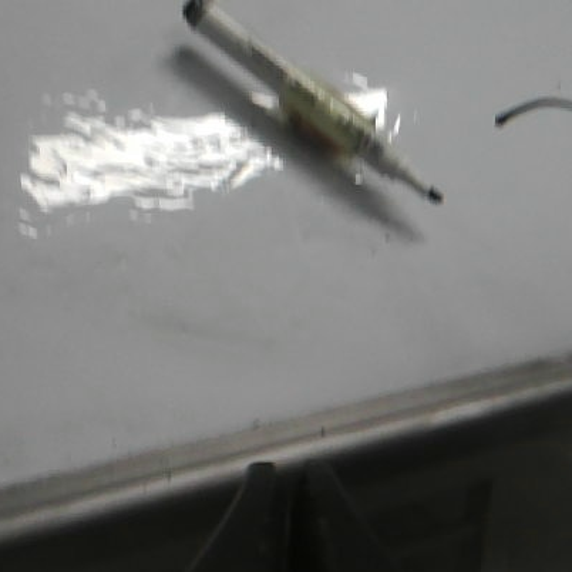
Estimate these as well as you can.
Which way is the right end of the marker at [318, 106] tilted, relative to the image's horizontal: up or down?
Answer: Down.
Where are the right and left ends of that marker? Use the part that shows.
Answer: [440, 202] and [186, 2]
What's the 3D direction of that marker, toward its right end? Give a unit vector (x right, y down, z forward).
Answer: (0.80, 0.60, 0.06)
